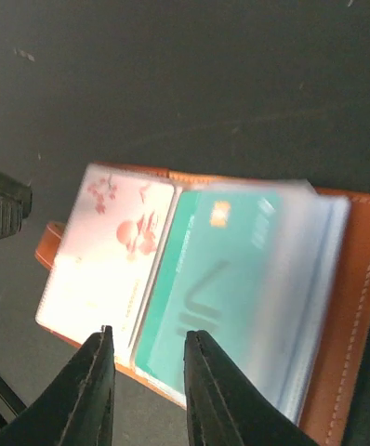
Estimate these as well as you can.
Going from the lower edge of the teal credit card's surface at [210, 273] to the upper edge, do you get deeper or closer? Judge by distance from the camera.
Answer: deeper
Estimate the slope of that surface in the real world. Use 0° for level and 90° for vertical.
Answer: 1°
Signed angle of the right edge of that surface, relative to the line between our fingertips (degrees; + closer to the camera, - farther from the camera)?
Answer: 33
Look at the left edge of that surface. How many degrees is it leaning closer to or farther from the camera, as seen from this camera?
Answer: 24° farther
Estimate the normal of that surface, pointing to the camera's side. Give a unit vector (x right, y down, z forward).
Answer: (-0.46, -0.27, -0.84)
